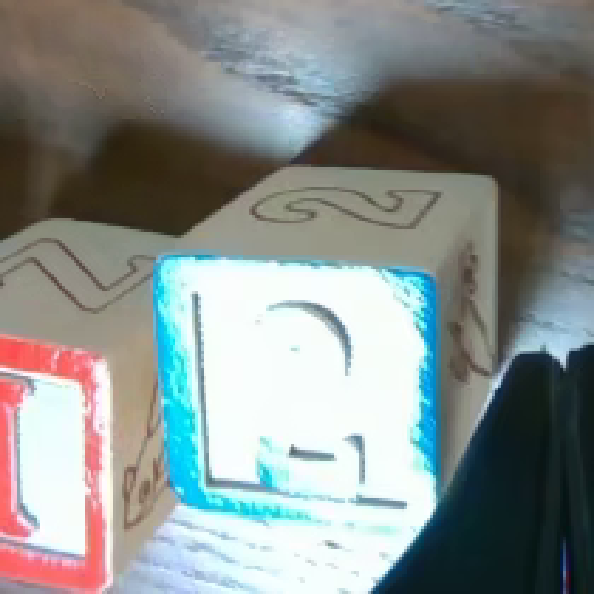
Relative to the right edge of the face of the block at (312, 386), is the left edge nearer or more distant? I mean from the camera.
More distant
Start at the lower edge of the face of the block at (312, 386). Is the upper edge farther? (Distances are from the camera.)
Nope
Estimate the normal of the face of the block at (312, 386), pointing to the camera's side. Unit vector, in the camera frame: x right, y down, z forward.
[-0.34, 0.41, -0.85]
